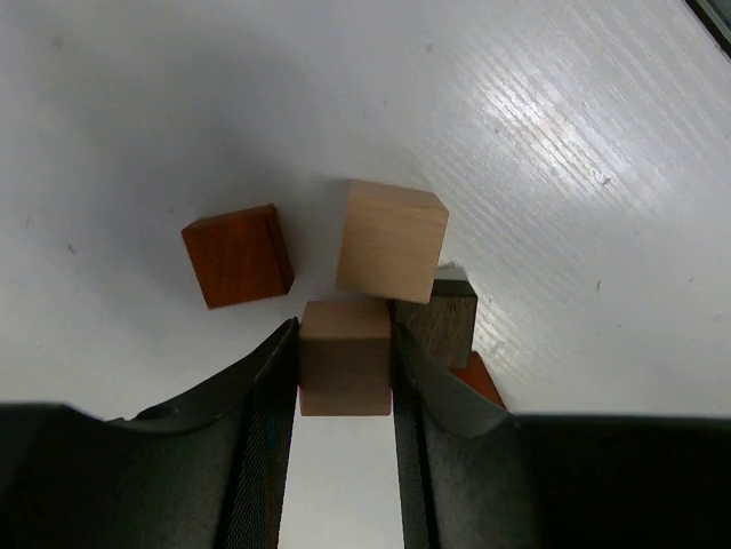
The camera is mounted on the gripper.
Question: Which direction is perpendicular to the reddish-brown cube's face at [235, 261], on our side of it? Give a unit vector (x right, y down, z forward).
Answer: [-0.01, 0.32, -0.95]

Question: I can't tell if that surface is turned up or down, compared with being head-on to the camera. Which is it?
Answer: Down

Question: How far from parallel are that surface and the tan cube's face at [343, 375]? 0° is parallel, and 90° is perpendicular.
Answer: 8°

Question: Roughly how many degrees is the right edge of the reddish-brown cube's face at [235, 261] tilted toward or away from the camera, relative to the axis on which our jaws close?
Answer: 0°

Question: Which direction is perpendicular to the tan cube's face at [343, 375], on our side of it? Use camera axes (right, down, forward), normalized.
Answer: [0.05, 0.20, -0.98]

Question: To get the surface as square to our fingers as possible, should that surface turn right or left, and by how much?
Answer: Turn it left by 4°

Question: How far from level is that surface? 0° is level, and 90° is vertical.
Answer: 9°

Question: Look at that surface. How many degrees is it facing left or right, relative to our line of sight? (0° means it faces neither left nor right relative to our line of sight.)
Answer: 0°

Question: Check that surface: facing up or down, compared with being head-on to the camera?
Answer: Down

